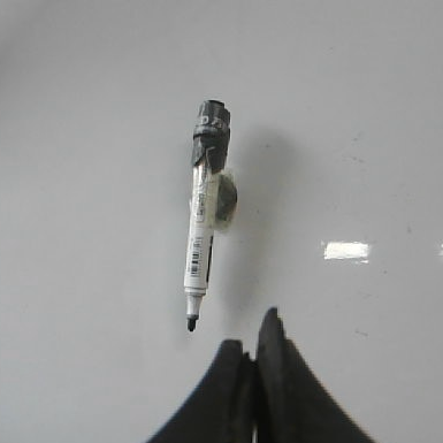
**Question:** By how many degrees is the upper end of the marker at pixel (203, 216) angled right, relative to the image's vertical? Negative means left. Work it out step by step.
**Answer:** Ends: upper (215, 100); lower (190, 330)
Result: 6

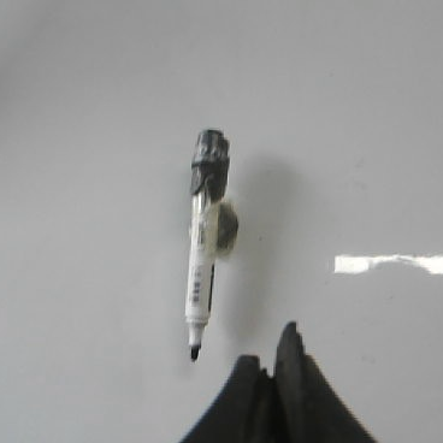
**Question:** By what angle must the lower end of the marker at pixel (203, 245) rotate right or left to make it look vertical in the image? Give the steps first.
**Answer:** Ends: lower (194, 360); upper (213, 130)
Result: turn it right by 5°

